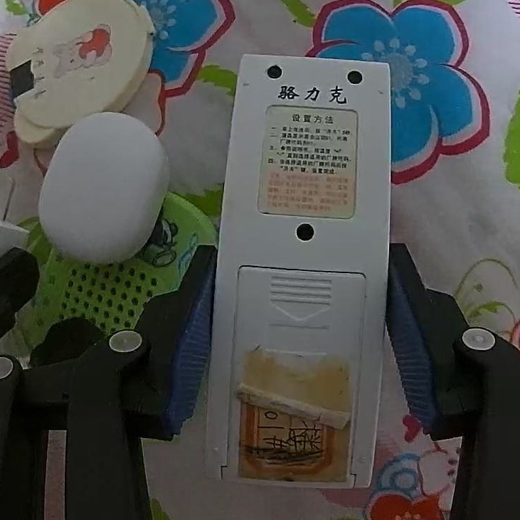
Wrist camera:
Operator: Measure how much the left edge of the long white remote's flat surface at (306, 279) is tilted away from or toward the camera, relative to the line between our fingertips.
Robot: Away by 1°.
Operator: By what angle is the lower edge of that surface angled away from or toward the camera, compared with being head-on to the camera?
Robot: Toward by 1°.
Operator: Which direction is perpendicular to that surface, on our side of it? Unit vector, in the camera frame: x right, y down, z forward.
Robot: x=-0.11, y=-0.06, z=-0.99
